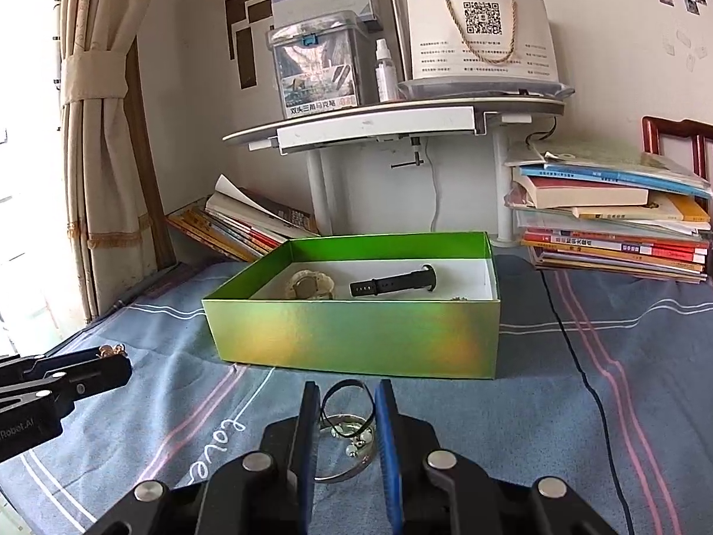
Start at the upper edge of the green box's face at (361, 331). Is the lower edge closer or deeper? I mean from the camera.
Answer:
Deeper
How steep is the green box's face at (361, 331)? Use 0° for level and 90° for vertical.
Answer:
90 deg
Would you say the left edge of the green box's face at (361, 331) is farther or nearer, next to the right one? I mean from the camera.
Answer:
Farther
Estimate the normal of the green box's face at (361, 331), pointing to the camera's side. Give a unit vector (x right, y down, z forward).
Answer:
x=-0.27, y=0.37, z=-0.89
